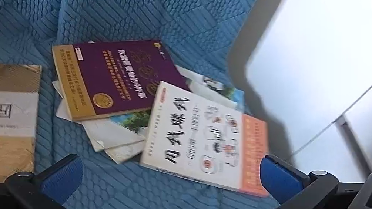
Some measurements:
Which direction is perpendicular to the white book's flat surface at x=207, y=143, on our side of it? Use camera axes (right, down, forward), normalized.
(0.36, -0.53, -0.77)
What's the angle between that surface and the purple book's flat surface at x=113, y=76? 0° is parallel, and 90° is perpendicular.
4°
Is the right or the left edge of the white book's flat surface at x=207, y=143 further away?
The right edge
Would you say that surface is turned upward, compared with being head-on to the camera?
Yes
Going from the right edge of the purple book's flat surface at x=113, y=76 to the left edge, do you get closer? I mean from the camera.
Yes
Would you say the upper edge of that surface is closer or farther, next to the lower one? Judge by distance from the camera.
Farther
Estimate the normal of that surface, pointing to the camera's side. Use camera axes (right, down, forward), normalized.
(0.37, -0.58, -0.72)
